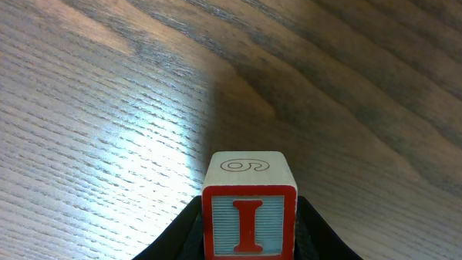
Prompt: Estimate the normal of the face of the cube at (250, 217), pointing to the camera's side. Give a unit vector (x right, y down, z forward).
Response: (-0.04, 0.13, -0.99)

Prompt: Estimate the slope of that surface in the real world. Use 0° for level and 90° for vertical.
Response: 8°

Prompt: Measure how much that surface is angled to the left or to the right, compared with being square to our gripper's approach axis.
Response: 1° right

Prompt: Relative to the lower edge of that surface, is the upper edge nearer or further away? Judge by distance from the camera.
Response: Nearer

